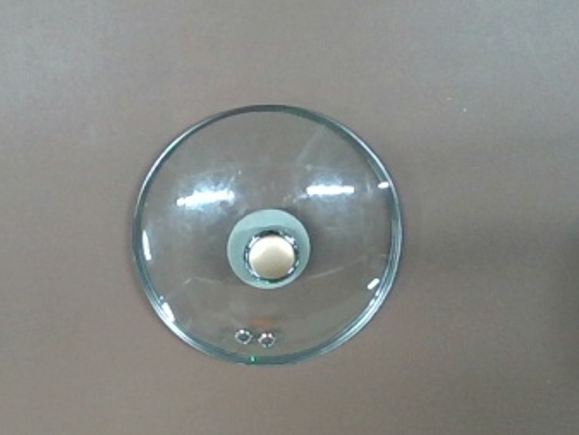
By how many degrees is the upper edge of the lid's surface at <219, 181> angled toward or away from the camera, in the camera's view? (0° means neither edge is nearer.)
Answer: 6 degrees toward the camera
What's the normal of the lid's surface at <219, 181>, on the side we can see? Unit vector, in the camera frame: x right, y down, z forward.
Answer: x=0.11, y=0.16, z=-0.98
